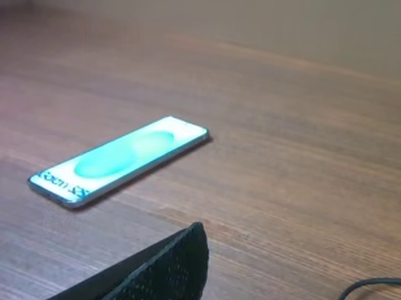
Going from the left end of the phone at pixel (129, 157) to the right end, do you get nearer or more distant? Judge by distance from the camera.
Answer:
More distant
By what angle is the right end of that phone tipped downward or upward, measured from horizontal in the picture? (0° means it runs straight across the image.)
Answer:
26° upward
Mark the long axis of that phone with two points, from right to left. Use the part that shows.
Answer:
(202, 121) and (39, 201)
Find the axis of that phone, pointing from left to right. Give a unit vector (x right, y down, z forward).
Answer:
(0.74, -0.44, 0.51)
